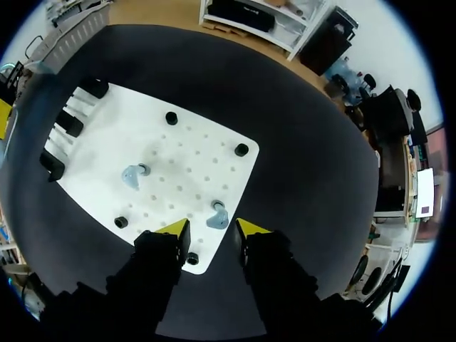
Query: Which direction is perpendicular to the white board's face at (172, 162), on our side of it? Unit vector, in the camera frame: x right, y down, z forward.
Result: (0.22, -0.14, -0.96)
